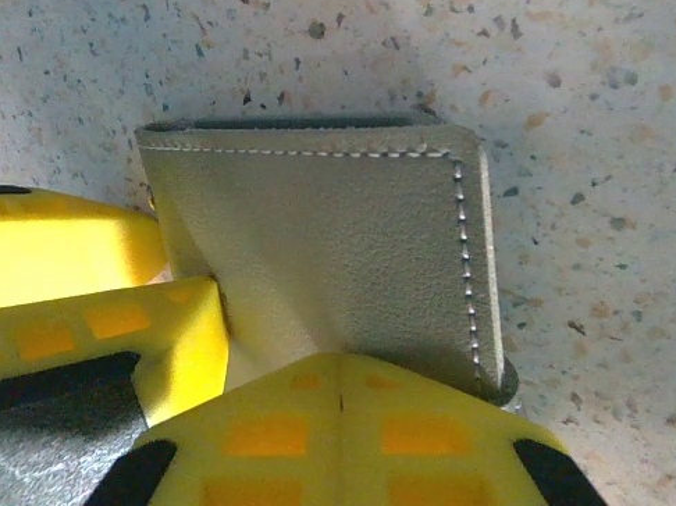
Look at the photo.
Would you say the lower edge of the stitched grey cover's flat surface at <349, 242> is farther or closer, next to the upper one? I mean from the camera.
Farther.
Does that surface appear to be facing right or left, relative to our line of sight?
Left.
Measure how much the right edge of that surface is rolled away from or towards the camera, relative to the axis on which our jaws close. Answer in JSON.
{"direction": "towards", "degrees": 34}
